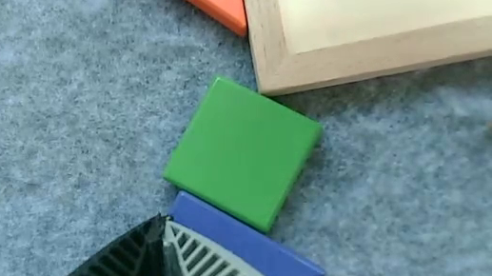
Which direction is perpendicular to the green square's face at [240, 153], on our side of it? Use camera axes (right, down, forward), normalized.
[0.02, -0.15, -0.99]
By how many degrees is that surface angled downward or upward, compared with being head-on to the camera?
upward by 6°
